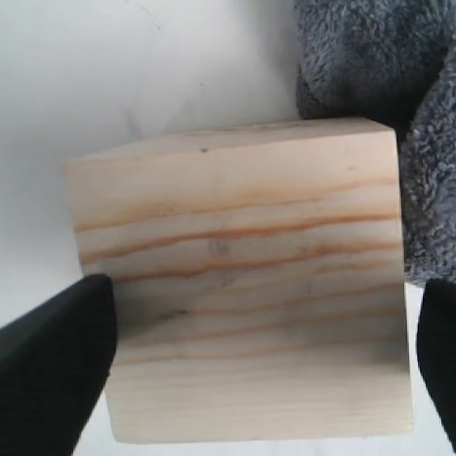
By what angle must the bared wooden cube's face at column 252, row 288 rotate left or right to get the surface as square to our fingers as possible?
turn it right by 4°
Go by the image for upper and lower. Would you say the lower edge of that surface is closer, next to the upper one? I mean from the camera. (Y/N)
N
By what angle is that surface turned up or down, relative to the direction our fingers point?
up by 6°
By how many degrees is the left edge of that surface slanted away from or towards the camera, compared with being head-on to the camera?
away by 5°
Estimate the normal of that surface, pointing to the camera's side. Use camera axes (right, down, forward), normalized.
(-0.12, 0.30, -0.95)
